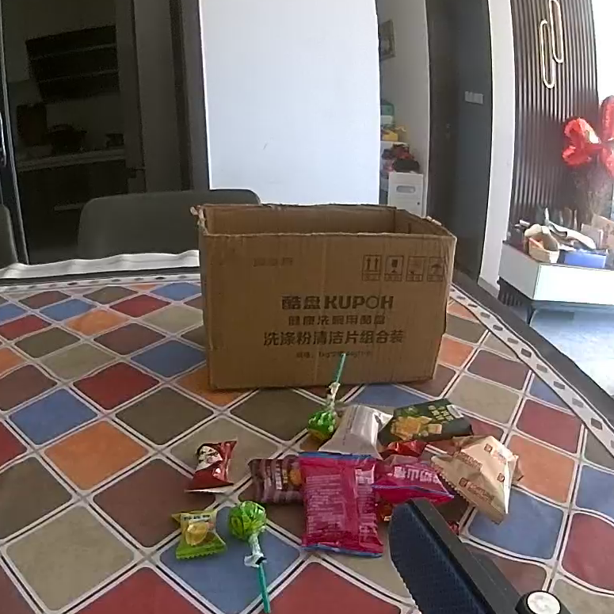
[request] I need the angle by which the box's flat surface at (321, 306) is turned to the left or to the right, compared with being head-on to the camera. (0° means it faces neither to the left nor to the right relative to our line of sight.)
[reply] 13 deg right
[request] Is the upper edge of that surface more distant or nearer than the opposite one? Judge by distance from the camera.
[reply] nearer
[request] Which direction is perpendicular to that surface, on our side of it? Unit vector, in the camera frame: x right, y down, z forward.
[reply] [0.19, 0.39, -0.90]
